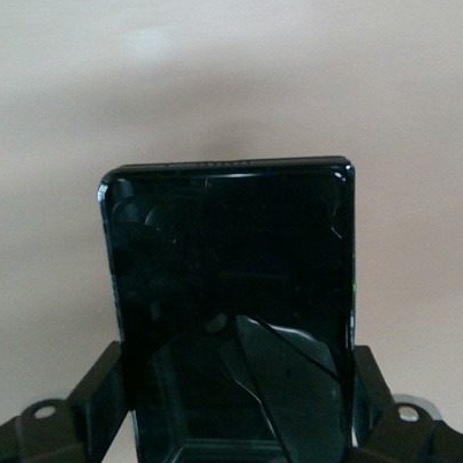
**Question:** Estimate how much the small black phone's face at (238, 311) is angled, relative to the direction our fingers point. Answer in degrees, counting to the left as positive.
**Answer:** 3

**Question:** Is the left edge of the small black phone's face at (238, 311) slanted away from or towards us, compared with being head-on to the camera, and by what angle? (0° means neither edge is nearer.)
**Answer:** Away by 7°

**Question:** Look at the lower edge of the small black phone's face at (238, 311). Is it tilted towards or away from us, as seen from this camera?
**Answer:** Away

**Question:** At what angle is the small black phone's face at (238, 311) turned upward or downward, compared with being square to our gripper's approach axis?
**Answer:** Down by 9°

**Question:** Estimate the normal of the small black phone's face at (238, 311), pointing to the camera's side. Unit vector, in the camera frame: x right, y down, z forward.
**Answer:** [-0.12, 0.33, -0.94]

